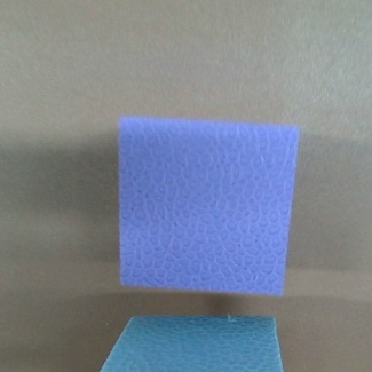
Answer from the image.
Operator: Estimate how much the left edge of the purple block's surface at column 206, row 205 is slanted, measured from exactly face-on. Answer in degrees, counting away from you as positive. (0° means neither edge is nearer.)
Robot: 3
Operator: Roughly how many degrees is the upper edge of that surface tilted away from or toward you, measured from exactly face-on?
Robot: toward by 7°
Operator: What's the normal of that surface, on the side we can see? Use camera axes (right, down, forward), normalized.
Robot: x=-0.10, y=0.09, z=-0.99
